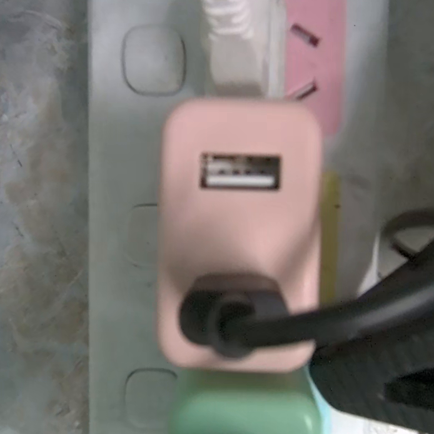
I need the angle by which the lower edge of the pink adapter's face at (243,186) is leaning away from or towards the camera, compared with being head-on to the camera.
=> Towards the camera by 4 deg
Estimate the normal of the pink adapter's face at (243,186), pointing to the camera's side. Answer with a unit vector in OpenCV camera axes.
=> (-0.04, -0.01, -1.00)
